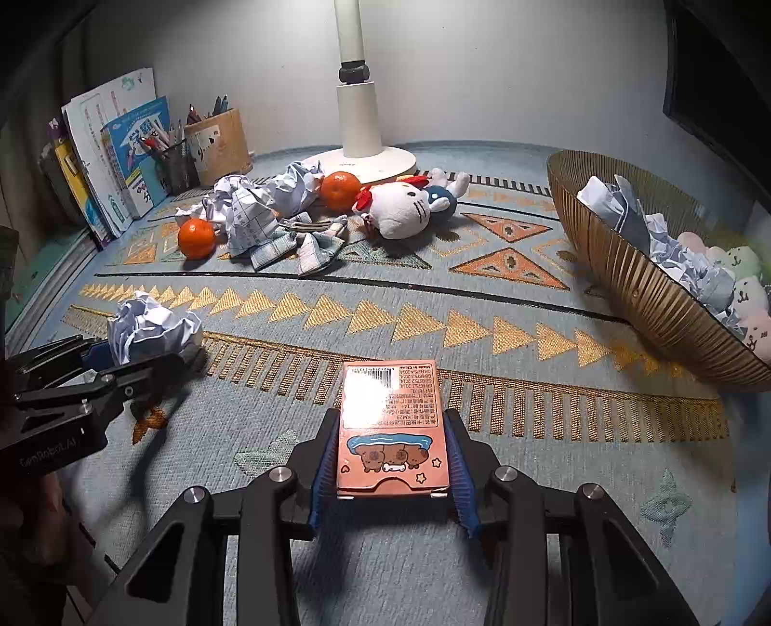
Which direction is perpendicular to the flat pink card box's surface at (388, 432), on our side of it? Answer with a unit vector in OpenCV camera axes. (-0.08, -0.68, -0.73)
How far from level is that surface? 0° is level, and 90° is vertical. 1 deg.
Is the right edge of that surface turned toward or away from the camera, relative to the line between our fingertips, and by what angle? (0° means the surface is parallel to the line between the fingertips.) Toward by 4 deg.
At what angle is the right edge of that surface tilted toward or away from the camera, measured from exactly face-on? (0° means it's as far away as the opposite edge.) Toward by 4 deg.
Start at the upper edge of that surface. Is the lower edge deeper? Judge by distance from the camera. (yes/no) No.
